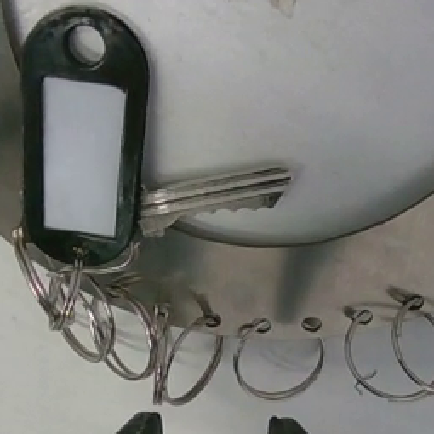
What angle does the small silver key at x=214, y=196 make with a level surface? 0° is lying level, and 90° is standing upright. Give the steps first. Ends: left x=135, y=210; right x=293, y=181
Axis, right to left (right, down, forward): x=-0.97, y=0.17, z=0.19
Up: x=-0.10, y=0.59, z=-0.80
Result: 3 degrees
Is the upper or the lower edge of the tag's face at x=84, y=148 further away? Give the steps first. Normal (right, down, forward): x=-0.01, y=0.48, z=-0.88
Result: the lower edge
